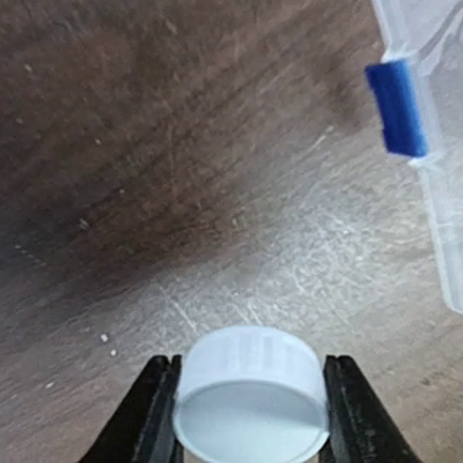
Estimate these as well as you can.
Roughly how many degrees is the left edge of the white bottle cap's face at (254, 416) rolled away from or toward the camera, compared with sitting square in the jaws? Away by 2°.
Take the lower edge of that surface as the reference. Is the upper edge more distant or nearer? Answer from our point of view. Nearer.
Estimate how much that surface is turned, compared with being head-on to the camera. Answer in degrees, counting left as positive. 2
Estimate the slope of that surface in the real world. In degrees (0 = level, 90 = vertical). 13°.
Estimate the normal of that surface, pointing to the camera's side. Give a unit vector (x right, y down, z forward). x=-0.07, y=0.43, z=-0.90
